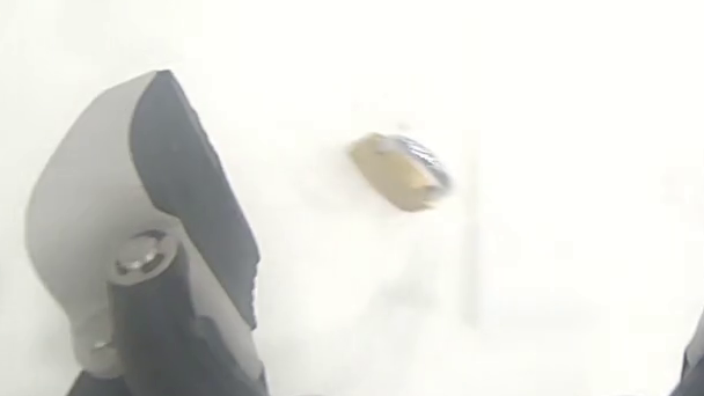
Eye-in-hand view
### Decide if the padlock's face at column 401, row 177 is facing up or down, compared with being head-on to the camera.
down

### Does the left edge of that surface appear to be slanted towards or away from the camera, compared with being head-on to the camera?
away

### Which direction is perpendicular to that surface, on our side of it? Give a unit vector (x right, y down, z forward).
(-0.58, 0.71, -0.40)

